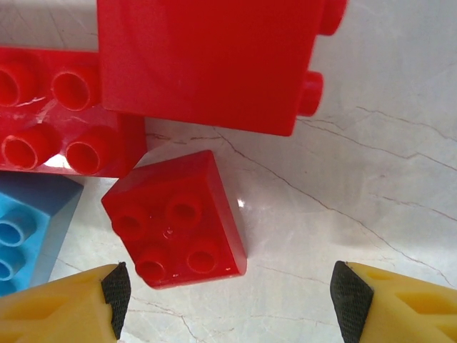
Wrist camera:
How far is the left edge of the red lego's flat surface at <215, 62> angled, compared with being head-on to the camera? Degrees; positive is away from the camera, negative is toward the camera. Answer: 4
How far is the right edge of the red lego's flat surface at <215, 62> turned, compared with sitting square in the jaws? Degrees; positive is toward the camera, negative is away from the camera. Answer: 2
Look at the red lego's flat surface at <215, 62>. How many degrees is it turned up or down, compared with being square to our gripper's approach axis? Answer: 1° up
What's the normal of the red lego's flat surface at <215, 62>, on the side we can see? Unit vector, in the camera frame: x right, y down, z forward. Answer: [-0.03, 0.43, -0.90]
